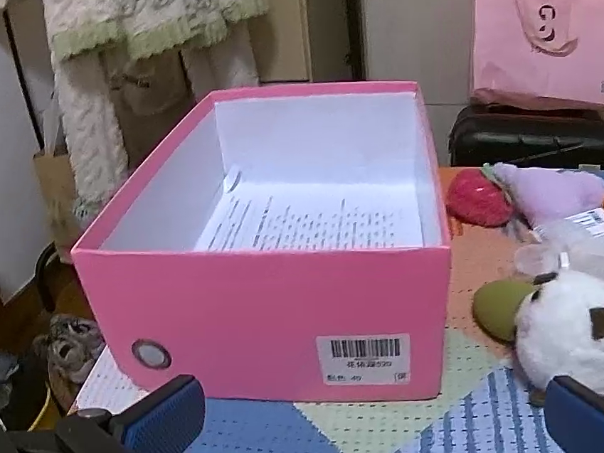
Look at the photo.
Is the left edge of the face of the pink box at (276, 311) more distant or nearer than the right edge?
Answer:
more distant
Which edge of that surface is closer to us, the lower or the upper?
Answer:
the upper edge
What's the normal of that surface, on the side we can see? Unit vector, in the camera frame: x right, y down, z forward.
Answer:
[-0.14, 0.52, -0.85]
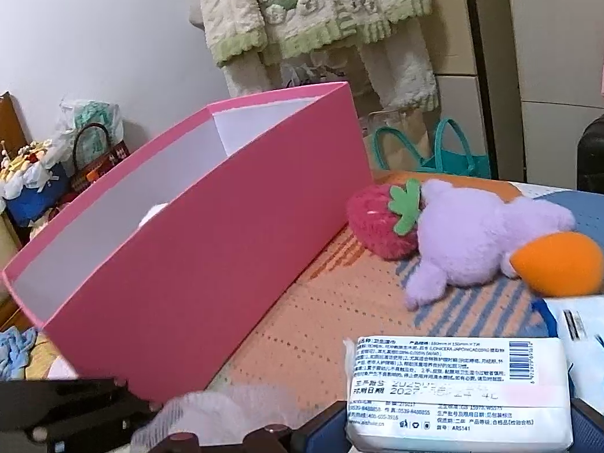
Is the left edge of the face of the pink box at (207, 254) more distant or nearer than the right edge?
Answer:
nearer
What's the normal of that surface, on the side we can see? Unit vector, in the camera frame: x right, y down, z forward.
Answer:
[0.73, 0.09, -0.68]
